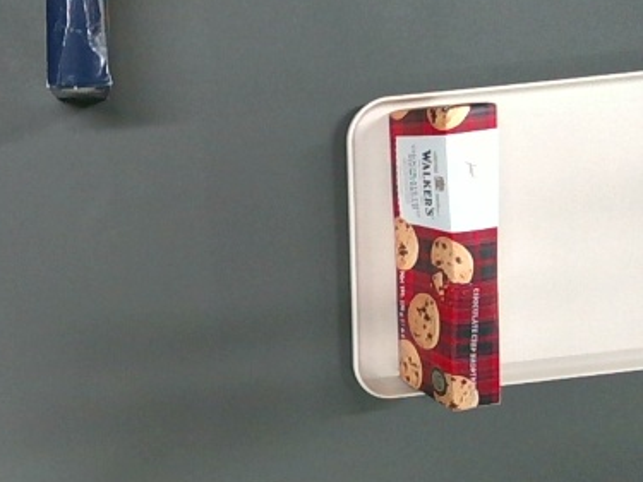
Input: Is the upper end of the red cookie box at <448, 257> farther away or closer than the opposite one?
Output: closer
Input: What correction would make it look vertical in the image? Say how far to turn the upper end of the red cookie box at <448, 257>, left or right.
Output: turn it 1° right
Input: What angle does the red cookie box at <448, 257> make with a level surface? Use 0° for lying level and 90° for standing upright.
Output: 1°
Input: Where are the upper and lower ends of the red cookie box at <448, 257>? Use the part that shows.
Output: <445, 105> and <450, 409>
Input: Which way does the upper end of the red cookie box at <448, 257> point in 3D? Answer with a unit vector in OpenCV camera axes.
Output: [-0.06, -0.98, -0.20]
